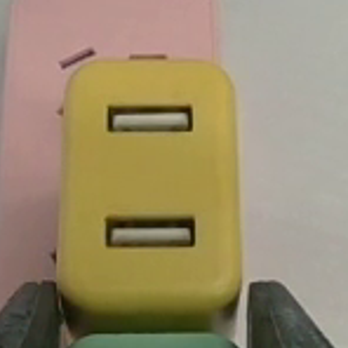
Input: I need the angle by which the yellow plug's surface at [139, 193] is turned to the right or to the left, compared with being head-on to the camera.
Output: 2° left
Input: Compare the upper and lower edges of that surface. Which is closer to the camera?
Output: lower
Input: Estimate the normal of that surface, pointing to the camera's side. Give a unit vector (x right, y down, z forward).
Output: [0.00, -0.47, -0.88]
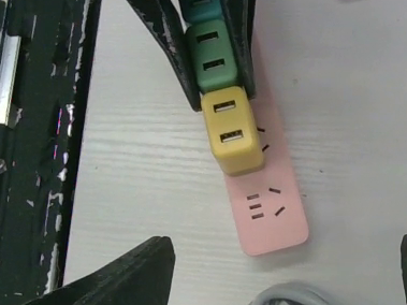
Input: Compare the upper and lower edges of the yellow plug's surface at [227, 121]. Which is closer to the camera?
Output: lower
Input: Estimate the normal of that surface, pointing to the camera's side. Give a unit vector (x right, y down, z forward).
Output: [-0.19, -0.25, -0.95]
